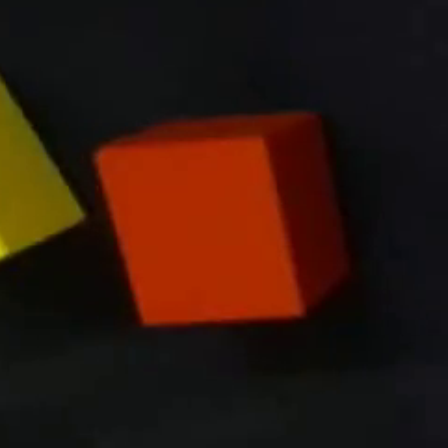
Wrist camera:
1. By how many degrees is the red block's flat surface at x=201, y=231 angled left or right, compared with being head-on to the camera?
20 degrees left.
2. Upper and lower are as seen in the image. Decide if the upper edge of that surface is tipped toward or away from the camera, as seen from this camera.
Toward.
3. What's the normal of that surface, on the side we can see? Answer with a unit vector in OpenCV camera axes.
(-0.33, 0.23, -0.92)
